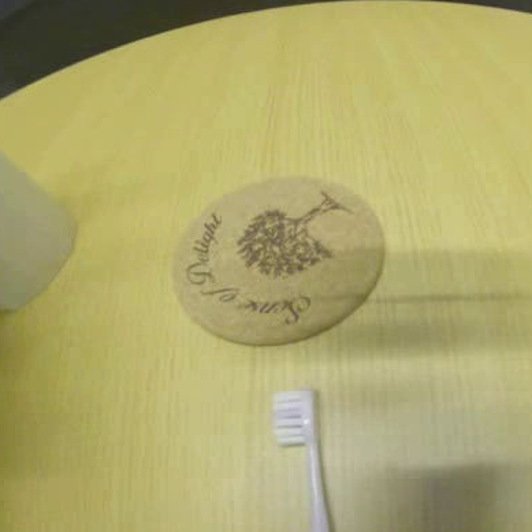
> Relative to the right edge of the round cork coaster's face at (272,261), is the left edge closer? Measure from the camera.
No
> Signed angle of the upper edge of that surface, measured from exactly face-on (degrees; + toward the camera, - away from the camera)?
-33
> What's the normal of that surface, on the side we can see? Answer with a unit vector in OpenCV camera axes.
[-0.22, -0.53, -0.82]
